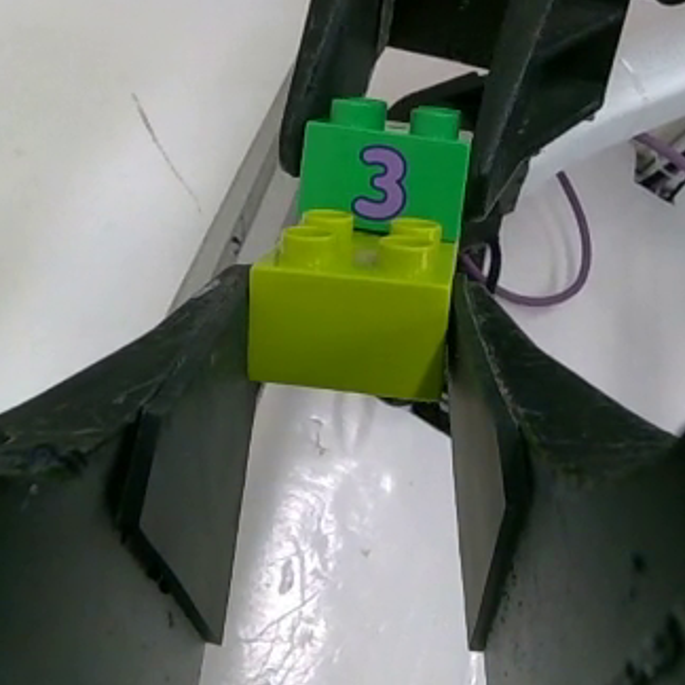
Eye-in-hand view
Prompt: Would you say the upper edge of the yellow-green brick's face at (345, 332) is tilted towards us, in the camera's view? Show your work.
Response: Normal (right, down, forward): x=-0.15, y=0.36, z=-0.92
Result: Yes

